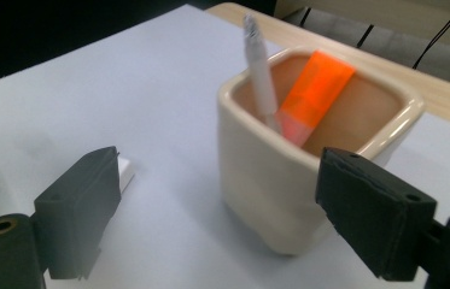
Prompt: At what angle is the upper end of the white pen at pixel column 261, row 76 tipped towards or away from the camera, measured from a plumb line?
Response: 28° away from the camera.

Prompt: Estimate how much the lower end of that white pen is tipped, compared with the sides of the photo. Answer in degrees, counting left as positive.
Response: -12

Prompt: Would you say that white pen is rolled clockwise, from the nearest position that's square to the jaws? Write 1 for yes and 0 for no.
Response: 0

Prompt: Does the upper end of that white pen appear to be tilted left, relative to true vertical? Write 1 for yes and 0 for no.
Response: 1

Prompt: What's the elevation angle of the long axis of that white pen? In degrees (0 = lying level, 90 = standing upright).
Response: 57°.

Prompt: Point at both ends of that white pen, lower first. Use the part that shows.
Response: column 272, row 133 and column 248, row 14

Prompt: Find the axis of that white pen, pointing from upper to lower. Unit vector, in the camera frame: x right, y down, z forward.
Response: x=0.24, y=0.92, z=0.32

